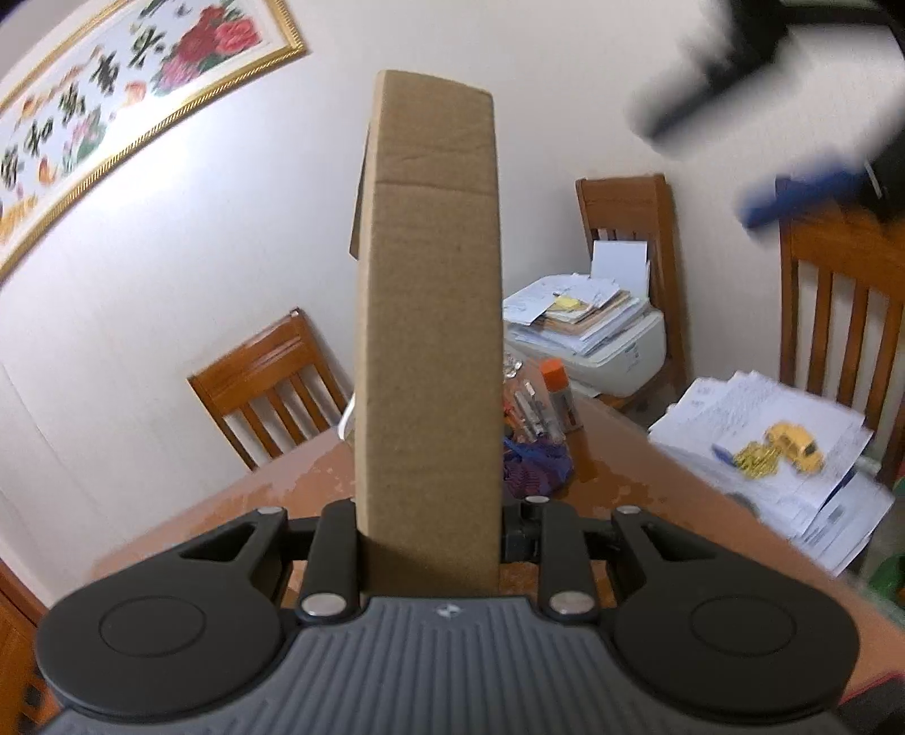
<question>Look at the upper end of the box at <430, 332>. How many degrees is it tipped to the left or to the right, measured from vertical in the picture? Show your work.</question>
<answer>Ends: upper <429, 68>; lower <436, 598>
Result: 1° left</answer>
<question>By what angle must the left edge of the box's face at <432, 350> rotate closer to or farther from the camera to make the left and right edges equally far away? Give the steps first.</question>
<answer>Normal (right, down, forward): [0.22, -0.02, -0.98]
Result: turn it 10° farther from the camera</answer>
